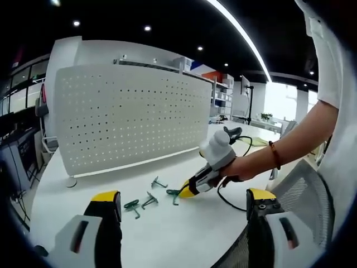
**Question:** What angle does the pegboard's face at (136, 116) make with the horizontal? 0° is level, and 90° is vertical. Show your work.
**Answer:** Normal (right, down, forward): (0.62, 0.25, -0.74)
Up: (0.06, -0.96, -0.26)
Result: 89°.

